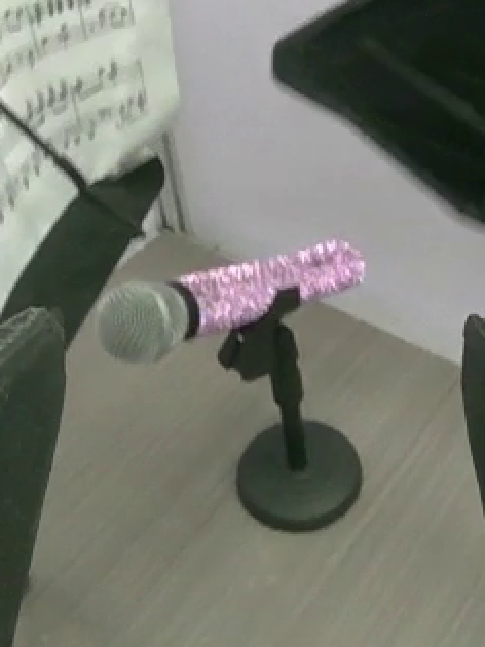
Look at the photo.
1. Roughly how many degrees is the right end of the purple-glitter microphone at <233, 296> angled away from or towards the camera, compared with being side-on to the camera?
Away by 47°
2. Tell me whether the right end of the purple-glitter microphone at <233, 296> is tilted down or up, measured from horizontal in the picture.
Up
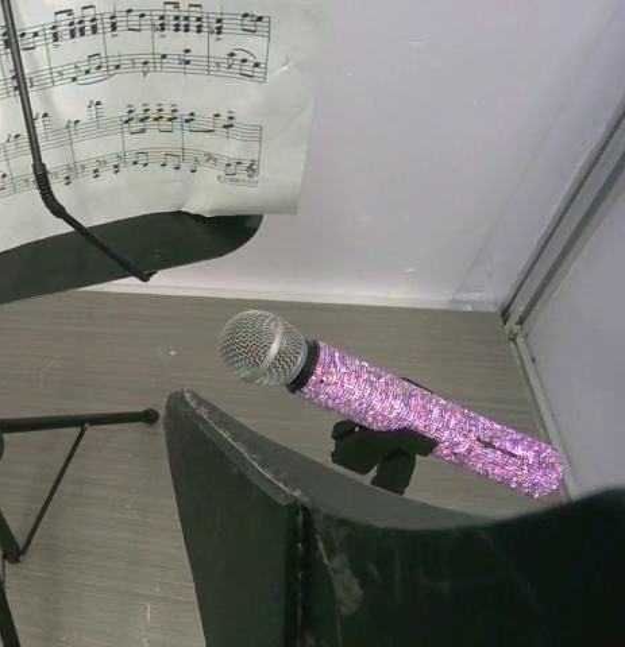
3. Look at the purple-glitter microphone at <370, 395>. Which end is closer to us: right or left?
Left
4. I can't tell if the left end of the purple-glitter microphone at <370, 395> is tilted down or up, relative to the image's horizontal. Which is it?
Up
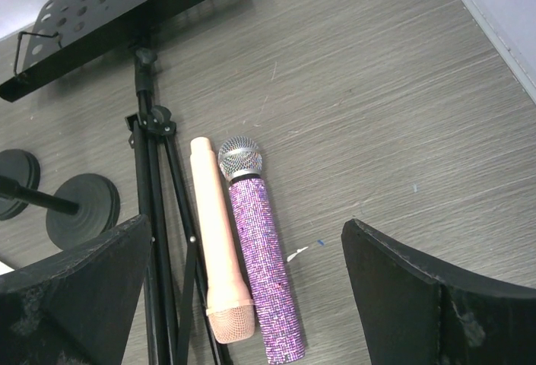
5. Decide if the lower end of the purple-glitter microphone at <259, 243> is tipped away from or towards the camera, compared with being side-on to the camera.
Towards
